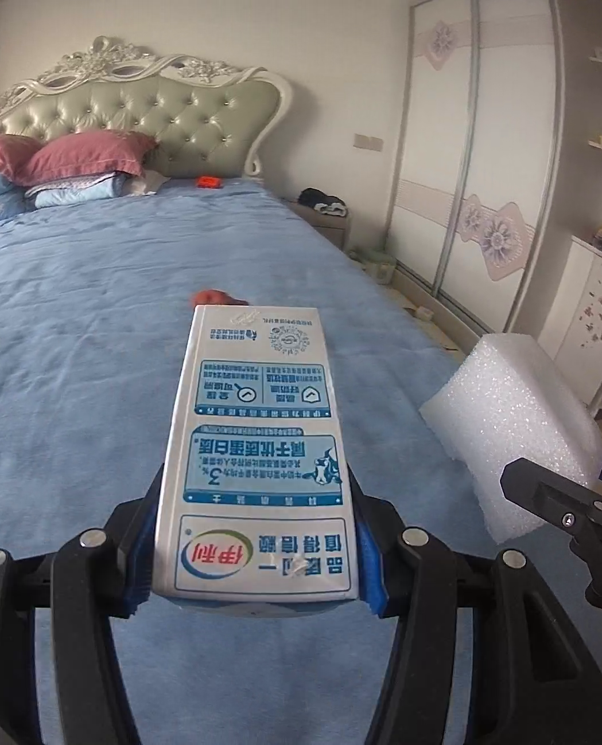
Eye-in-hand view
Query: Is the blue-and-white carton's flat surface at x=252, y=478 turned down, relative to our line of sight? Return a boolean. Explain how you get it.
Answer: Normal (right, down, forward): [0.14, -0.67, -0.73]
Result: False
